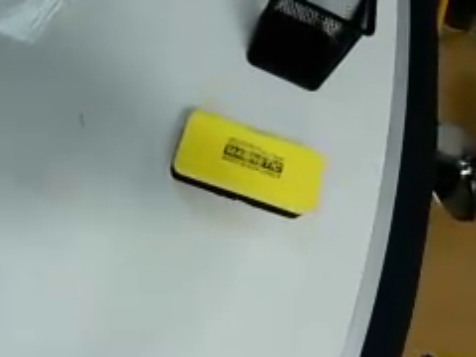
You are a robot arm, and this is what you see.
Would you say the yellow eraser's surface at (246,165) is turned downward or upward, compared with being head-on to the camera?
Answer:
Up.
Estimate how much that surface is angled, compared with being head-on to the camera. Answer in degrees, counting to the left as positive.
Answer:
-16
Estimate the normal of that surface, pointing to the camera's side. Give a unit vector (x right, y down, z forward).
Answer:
x=0.25, y=-0.27, z=-0.93
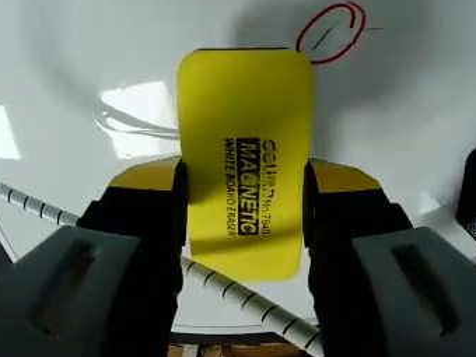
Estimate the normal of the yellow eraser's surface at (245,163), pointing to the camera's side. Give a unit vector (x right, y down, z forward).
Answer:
x=-0.03, y=0.44, z=-0.90
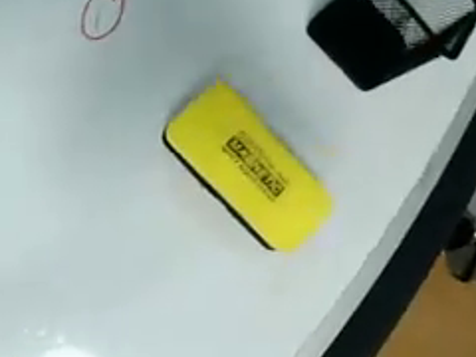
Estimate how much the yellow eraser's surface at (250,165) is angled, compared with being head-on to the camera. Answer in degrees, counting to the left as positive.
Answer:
-18
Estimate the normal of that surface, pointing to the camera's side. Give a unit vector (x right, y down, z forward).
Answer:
x=0.28, y=-0.08, z=-0.96
